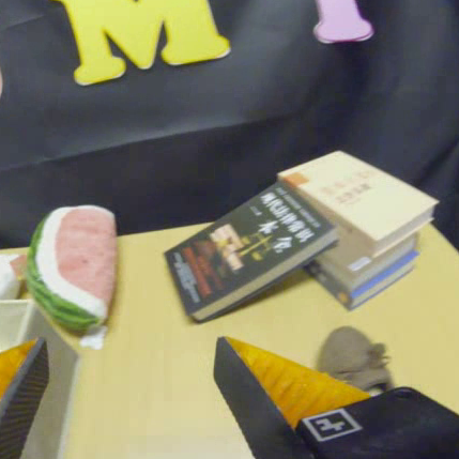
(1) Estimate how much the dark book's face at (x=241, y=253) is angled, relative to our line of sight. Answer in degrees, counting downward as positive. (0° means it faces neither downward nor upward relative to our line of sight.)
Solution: -34
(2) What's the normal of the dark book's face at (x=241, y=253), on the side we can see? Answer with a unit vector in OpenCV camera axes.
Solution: [-0.41, -0.57, -0.71]
